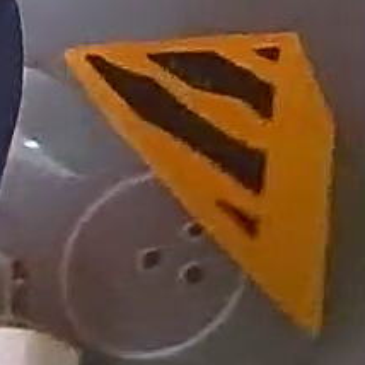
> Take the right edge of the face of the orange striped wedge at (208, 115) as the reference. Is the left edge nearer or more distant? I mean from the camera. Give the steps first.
Normal (right, down, forward): (-0.28, -0.44, -0.85)
Result: More distant
